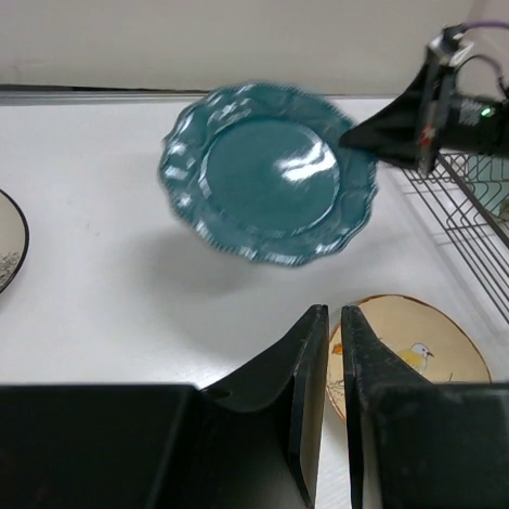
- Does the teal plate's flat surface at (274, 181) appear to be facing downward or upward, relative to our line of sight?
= upward
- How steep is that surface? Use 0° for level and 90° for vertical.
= 18°
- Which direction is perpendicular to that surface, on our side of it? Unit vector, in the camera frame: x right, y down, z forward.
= (0.07, -0.38, -0.92)
